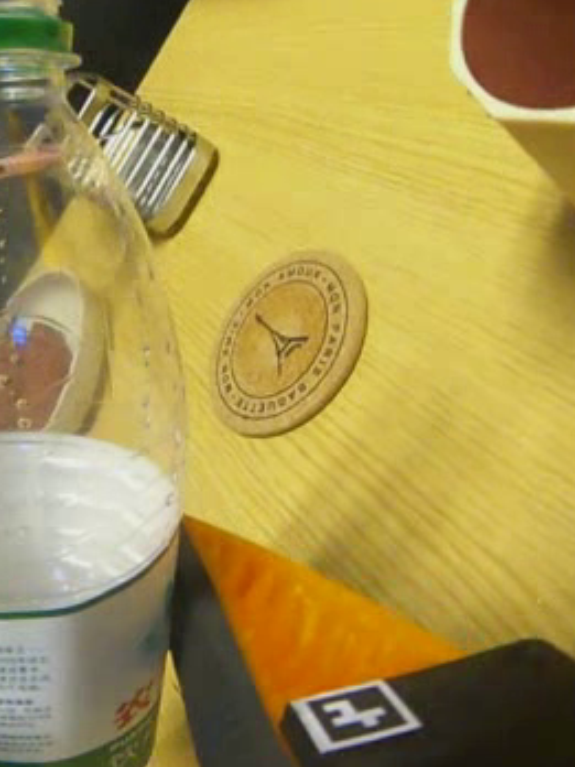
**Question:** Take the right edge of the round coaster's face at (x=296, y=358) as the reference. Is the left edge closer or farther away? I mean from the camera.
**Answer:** Farther away

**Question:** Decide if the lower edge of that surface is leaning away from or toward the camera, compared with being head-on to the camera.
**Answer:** Toward

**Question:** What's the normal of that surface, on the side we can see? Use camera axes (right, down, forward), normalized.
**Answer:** (-0.62, -0.39, -0.68)

